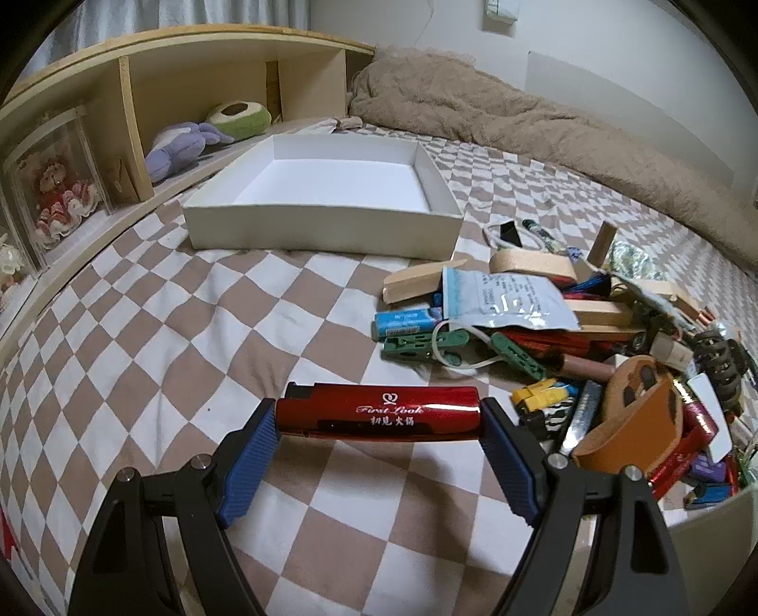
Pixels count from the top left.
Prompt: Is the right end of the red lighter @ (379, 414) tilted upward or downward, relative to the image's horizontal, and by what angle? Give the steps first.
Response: Ends: right (483, 414); left (275, 407)
Result: 2 degrees down.

